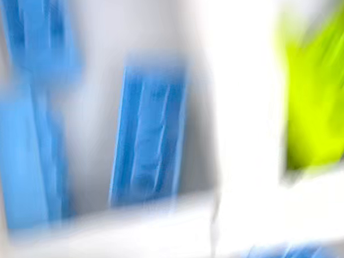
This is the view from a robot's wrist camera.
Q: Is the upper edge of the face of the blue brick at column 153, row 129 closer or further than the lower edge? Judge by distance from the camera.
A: further
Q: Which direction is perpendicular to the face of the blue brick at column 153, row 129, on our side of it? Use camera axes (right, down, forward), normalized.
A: (-0.06, -0.44, -0.90)
